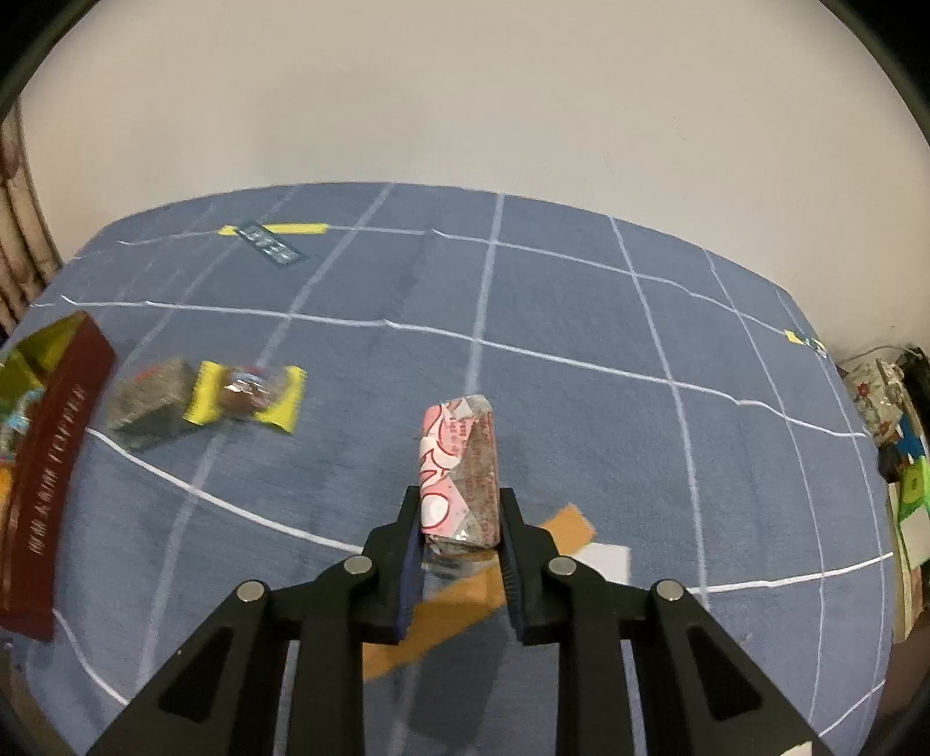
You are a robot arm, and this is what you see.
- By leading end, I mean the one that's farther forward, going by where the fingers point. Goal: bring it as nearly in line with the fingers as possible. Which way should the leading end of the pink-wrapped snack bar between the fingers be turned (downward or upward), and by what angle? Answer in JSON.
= {"turn": "down", "degrees": 40}
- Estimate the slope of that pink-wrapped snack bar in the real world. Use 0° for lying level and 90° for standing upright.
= 1°
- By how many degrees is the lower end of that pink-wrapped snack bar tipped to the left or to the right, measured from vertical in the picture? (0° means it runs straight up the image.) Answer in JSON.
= {"direction": "right", "degrees": 3}
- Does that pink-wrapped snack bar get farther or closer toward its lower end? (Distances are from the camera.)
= closer
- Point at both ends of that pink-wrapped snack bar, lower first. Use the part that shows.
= (463, 558) and (455, 395)
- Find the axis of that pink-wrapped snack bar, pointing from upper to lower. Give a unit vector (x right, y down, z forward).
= x=0.06, y=0.78, z=-0.63
